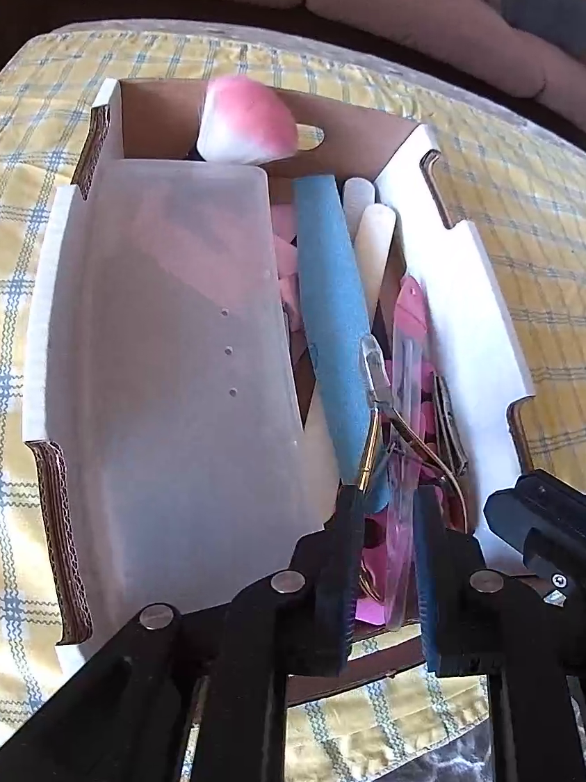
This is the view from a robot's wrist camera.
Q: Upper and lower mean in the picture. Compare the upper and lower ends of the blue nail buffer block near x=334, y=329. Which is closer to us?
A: lower
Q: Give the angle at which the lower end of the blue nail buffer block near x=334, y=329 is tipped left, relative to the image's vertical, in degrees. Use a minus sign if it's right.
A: -7
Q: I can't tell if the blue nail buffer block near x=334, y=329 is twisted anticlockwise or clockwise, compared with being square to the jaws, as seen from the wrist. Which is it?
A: anticlockwise
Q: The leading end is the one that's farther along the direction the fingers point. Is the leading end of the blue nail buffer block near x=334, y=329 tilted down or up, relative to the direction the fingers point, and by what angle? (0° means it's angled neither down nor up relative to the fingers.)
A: up by 57 degrees
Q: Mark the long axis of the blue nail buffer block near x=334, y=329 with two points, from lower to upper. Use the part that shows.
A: x=356, y=483 and x=317, y=175
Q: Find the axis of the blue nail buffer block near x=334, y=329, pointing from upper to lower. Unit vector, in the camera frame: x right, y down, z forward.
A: [0.09, 0.94, -0.33]
